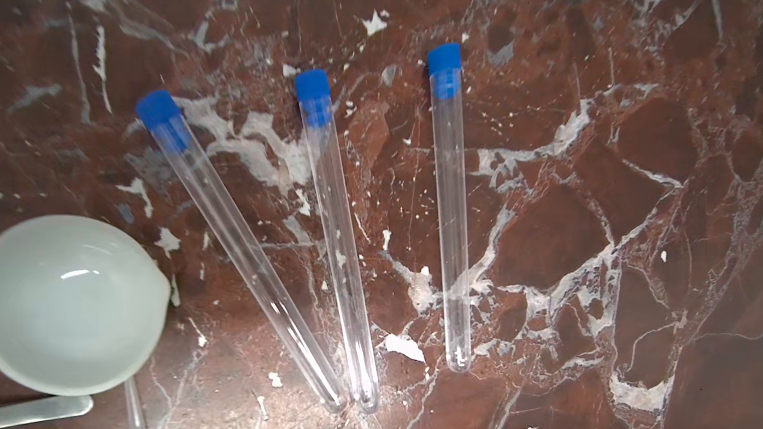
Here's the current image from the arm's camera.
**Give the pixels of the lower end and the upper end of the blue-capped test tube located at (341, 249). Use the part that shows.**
(368, 412) and (311, 70)

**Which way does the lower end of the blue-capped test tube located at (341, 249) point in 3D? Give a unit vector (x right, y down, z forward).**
x=0.17, y=0.99, z=0.01

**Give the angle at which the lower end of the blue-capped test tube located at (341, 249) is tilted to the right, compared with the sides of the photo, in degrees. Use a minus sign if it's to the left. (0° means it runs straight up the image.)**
9

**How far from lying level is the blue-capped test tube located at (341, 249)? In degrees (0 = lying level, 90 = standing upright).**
1 degree.

